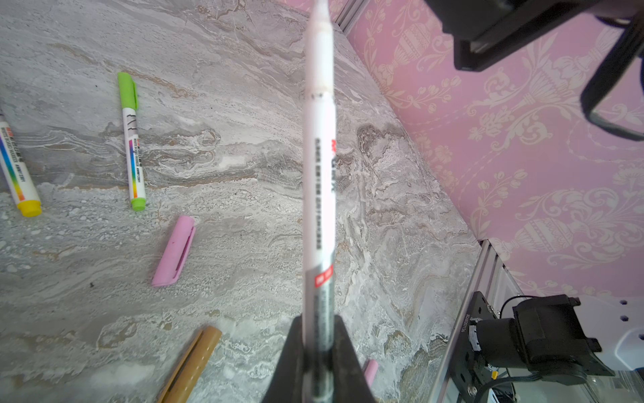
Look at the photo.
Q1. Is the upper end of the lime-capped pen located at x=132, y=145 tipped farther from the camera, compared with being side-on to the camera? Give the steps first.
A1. Ends: upper x=126, y=72; lower x=138, y=211
Axis, lower to upper (right, down, forward): [-0.34, -0.89, 0.30]
Result: Yes

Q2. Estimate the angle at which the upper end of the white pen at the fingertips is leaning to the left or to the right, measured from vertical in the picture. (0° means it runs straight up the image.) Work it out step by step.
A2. Ends: upper x=321, y=0; lower x=317, y=402
Result: To the right by 1°

